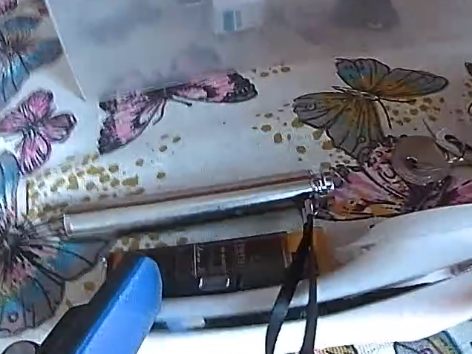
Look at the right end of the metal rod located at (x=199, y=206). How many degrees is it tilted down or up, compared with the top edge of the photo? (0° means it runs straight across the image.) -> 10° up
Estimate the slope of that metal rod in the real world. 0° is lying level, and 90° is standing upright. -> 5°
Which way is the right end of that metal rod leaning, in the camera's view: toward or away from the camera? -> toward
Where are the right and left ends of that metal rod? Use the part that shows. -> (x=338, y=179) and (x=61, y=229)
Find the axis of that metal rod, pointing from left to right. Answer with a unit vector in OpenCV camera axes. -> (0.98, -0.19, -0.11)
